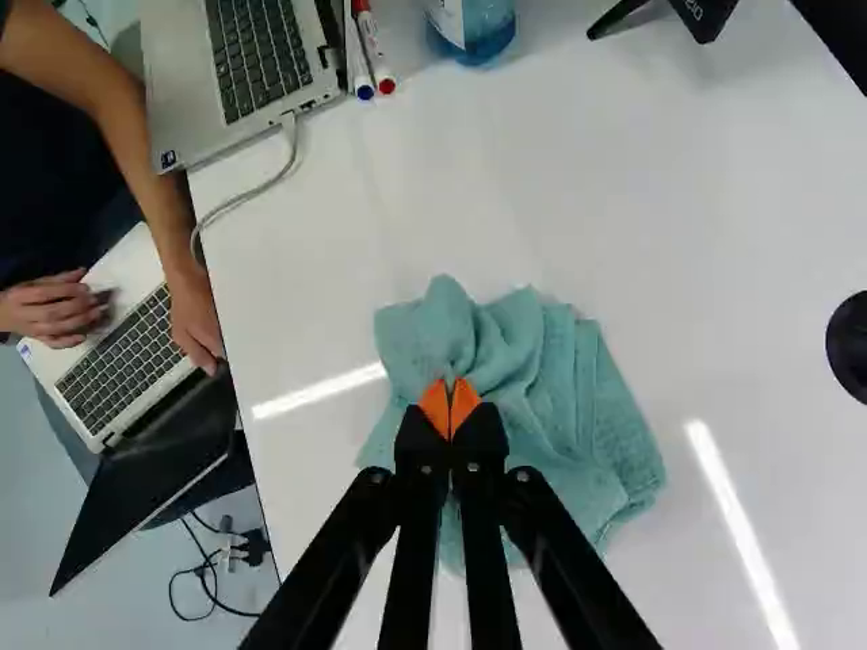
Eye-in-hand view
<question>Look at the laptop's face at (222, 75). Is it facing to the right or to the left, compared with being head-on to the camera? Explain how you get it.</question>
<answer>Normal (right, down, forward): x=-0.21, y=-0.16, z=-0.96
Result: To the left</answer>
